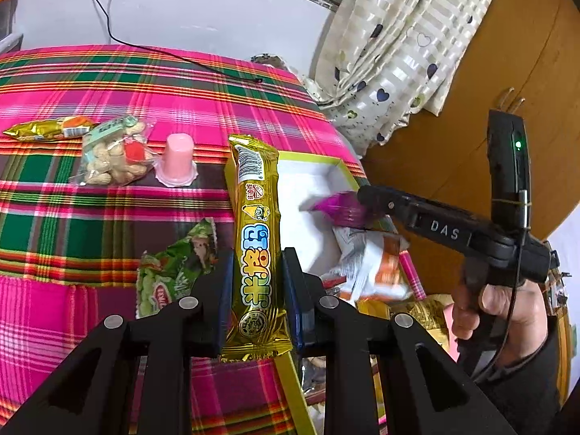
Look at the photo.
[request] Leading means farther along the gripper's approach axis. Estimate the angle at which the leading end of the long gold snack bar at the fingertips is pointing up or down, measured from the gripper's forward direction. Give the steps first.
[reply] Ends: upper x=257, y=134; lower x=256, y=360
Axis, lower to upper (right, down, forward): [-0.06, -0.89, 0.45]
Fingers: [-0.14, -0.36, 0.92]
Result: 42 degrees up
